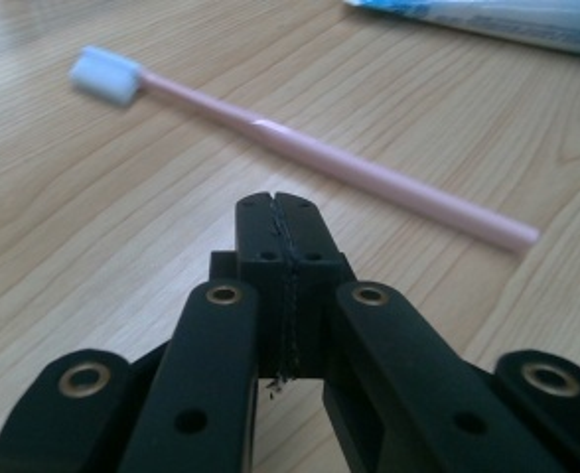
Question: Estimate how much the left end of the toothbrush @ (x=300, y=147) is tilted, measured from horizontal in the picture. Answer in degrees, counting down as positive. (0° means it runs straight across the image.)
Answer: -23

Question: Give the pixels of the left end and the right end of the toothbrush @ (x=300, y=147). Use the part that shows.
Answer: (x=74, y=53) and (x=533, y=246)

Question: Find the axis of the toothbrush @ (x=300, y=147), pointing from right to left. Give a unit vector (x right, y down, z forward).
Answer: x=-0.91, y=-0.41, z=0.00

